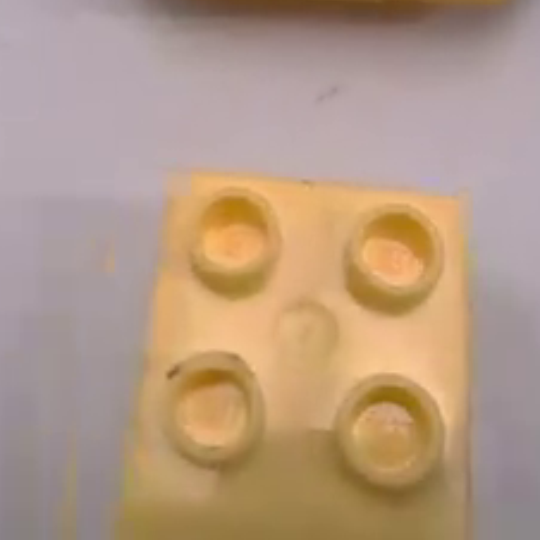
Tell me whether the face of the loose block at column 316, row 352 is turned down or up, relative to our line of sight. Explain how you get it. Normal (right, down, forward): (-0.01, -0.27, -0.96)
Result: Up
